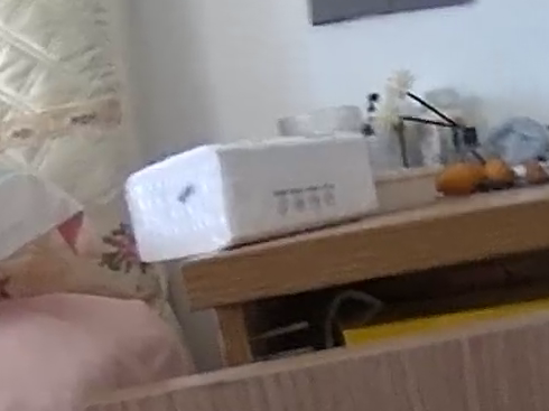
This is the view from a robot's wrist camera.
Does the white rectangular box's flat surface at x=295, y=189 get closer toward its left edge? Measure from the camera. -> Yes.
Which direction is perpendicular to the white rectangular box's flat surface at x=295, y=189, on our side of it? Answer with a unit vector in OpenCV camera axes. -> (0.70, -0.16, -0.70)
